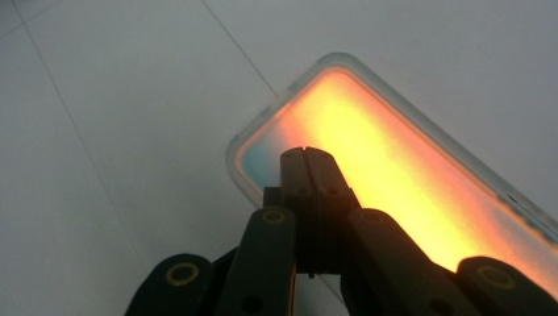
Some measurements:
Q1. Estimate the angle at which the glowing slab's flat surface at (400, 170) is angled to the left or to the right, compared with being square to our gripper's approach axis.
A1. 9 deg left

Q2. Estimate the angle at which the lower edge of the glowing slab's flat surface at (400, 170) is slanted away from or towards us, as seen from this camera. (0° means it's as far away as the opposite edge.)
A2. 12 deg towards

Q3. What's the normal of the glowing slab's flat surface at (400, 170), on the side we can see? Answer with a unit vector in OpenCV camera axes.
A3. x=-0.12, y=-0.24, z=-0.96

